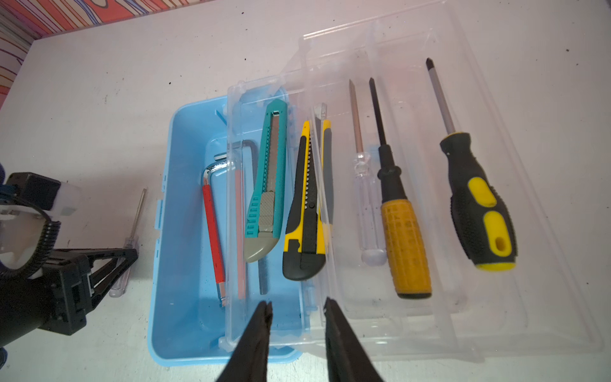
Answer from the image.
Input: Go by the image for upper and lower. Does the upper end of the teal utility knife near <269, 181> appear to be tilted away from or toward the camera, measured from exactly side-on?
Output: Away
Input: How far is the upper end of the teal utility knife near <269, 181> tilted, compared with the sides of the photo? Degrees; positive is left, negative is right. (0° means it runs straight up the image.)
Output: -6
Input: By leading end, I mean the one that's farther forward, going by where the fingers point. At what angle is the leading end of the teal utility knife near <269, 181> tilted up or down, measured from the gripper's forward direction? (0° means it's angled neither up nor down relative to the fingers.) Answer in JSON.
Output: {"direction": "up", "degrees": 42}
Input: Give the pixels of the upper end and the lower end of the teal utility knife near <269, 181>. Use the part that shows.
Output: <278, 99> and <261, 263>
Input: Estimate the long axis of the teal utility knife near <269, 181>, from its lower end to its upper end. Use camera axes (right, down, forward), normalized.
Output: (0.04, -0.93, 0.37)
